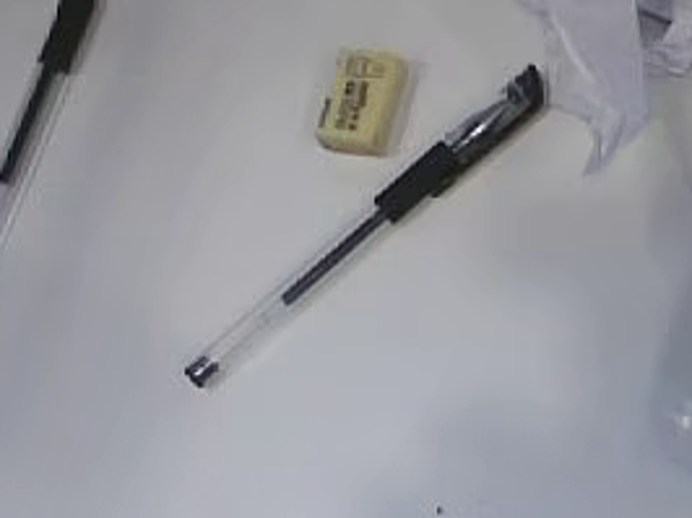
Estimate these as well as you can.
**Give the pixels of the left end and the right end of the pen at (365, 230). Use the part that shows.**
(189, 379) and (543, 78)

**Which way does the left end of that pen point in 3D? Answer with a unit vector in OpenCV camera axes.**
[-0.76, 0.64, 0.07]

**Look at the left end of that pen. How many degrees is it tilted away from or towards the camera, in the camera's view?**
away from the camera by 3°

